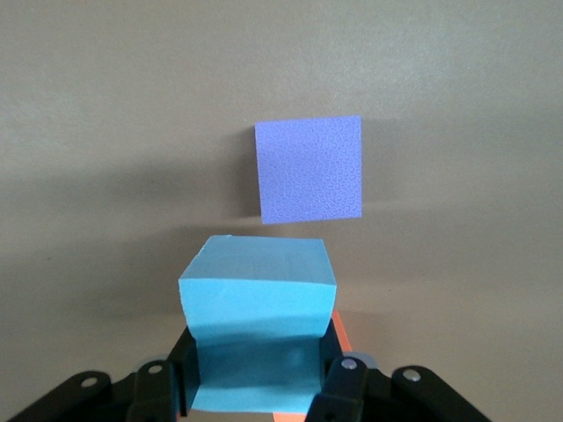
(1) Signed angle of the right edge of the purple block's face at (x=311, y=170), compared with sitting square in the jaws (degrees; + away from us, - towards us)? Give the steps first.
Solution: Normal (right, down, forward): (0.04, 0.21, -0.98)
Line between the fingertips: (1.00, -0.01, 0.00)
Result: 2
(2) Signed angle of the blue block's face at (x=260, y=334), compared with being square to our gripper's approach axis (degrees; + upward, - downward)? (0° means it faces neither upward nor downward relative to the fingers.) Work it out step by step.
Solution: Normal (right, down, forward): (-0.01, 0.24, -0.97)
Fingers: (0.00, -0.11, 0.99)
Result: -7
